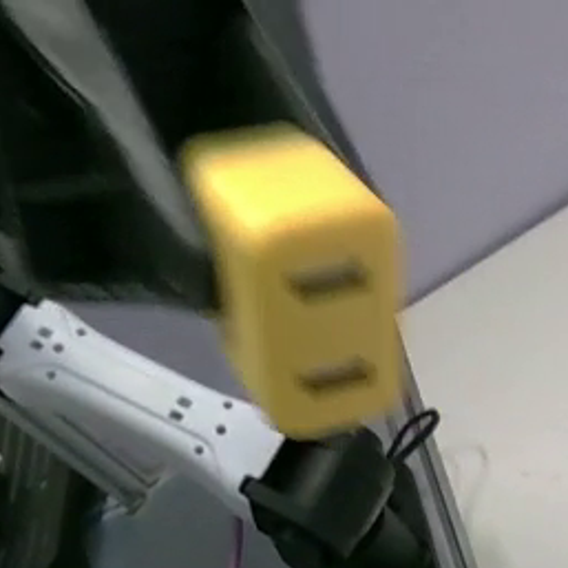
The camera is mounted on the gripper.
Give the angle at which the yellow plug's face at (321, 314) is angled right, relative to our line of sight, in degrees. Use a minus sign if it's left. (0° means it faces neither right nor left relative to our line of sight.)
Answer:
17
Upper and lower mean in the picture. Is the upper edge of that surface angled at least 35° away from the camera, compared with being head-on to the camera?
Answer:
No
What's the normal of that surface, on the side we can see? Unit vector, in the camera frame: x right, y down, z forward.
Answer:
x=0.24, y=0.34, z=-0.91
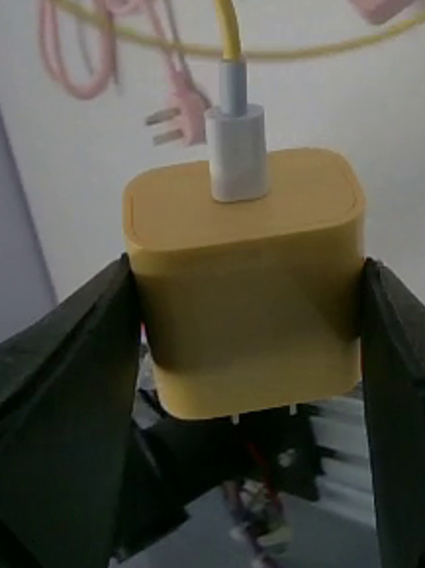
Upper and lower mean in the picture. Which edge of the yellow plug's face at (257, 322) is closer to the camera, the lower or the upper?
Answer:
Upper
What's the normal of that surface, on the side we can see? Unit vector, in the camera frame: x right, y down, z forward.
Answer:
x=0.07, y=0.60, z=-0.80
